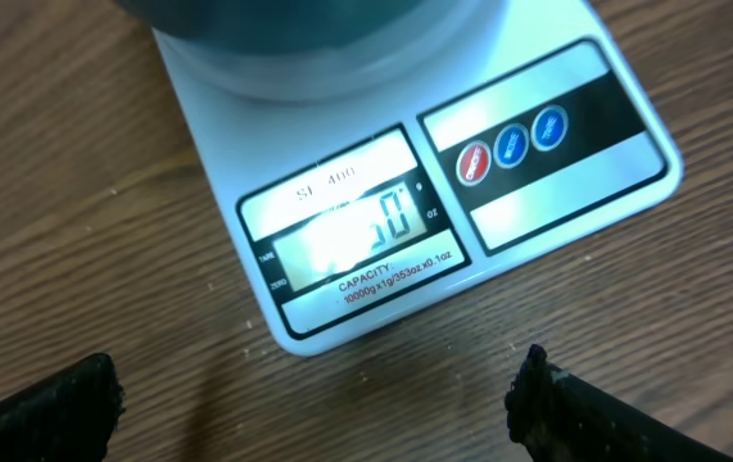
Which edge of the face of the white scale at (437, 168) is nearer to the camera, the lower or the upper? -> lower
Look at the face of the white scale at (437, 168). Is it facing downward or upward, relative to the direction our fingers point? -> up
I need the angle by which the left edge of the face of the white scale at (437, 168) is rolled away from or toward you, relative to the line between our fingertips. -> away by 7°
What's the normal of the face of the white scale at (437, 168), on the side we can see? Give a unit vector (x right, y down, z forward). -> (-0.02, -0.12, -0.99)
